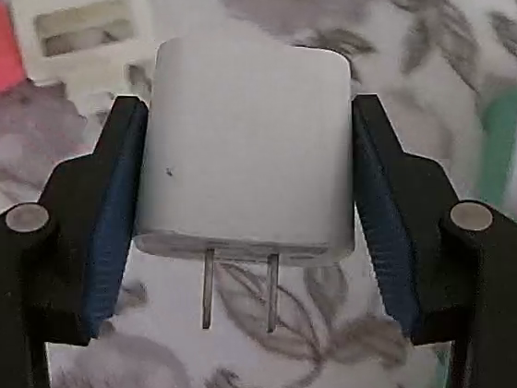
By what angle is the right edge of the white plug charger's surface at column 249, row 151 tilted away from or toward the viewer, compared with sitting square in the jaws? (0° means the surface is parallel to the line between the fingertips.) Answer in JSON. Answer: {"direction": "away", "degrees": 6}
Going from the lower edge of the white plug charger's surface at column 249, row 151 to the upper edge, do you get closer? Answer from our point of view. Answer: no
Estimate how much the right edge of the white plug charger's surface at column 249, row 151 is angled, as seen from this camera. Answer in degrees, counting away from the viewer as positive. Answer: 8
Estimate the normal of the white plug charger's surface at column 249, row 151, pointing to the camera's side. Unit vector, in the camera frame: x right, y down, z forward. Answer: [0.15, -0.27, -0.95]
